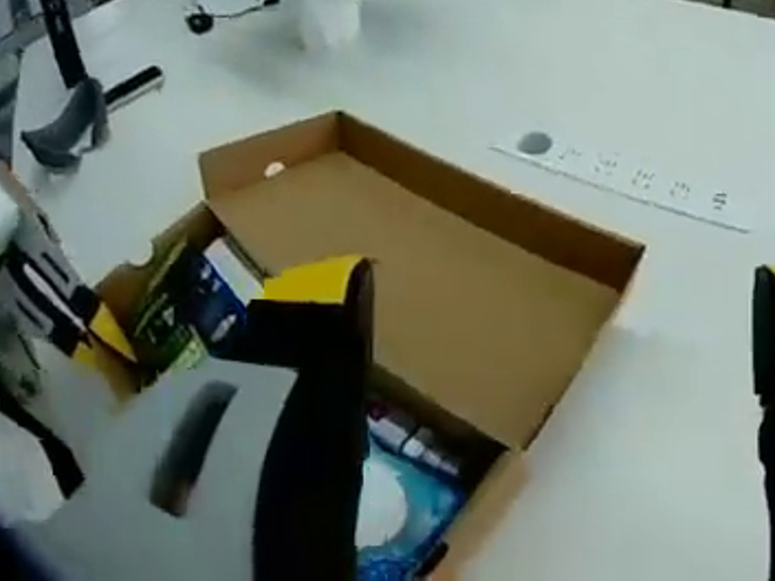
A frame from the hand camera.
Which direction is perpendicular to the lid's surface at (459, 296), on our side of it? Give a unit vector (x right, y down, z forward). x=0.02, y=-0.75, z=-0.66
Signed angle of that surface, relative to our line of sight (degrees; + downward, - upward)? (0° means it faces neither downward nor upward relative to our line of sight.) -49
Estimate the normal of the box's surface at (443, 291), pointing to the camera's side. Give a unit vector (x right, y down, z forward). x=0.01, y=-0.75, z=-0.66
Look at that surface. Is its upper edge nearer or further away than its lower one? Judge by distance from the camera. Further away
